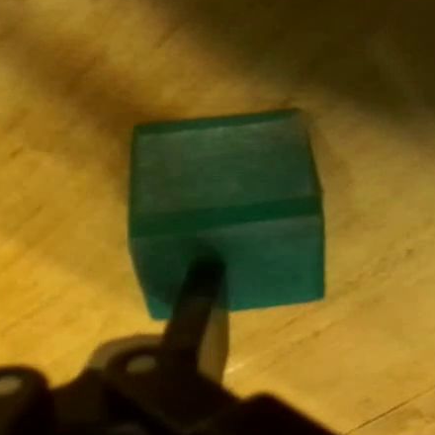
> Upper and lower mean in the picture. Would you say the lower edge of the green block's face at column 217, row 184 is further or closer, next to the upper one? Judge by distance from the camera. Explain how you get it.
Normal (right, down, forward): (-0.15, -0.68, -0.72)
Result: closer
